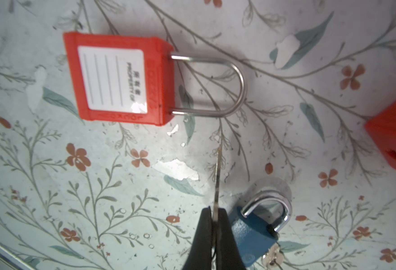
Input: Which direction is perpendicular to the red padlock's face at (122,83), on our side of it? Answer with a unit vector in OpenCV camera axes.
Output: [-0.14, 0.37, -0.92]
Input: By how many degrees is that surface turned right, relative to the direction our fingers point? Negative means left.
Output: -3
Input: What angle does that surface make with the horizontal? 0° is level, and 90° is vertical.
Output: 2°
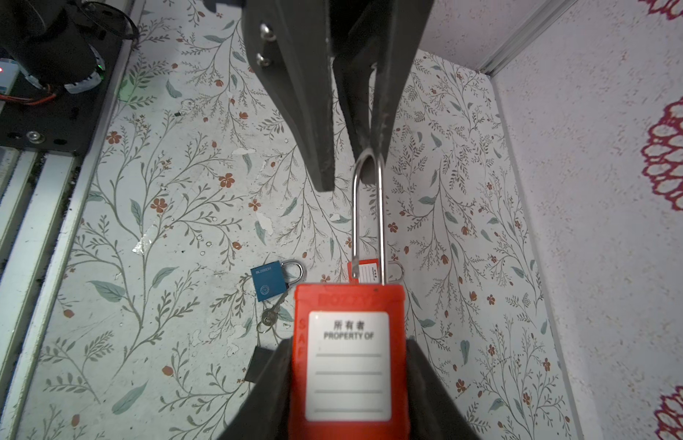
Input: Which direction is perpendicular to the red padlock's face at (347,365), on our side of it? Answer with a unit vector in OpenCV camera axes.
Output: [0.00, -0.19, -0.98]
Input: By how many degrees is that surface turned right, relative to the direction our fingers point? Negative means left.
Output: 2
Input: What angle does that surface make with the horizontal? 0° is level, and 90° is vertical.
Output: 20°
